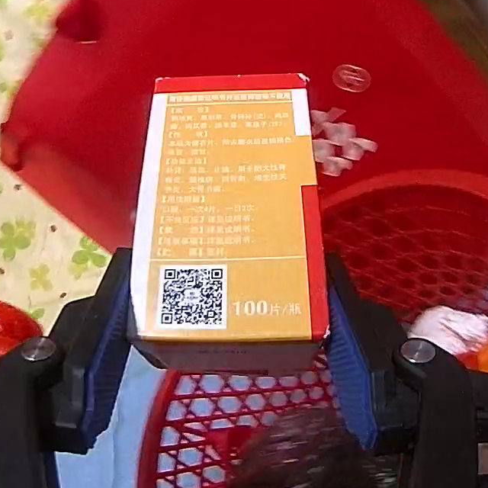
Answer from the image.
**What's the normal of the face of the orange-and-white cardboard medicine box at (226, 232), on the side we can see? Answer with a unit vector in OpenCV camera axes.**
[-0.05, -0.50, -0.87]

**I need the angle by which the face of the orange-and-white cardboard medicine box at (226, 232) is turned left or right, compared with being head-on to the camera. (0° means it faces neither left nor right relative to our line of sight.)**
5° left

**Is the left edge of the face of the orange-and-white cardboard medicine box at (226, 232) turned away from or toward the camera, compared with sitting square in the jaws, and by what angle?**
5° away from the camera

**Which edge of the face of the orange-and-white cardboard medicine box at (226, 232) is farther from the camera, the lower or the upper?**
the upper edge

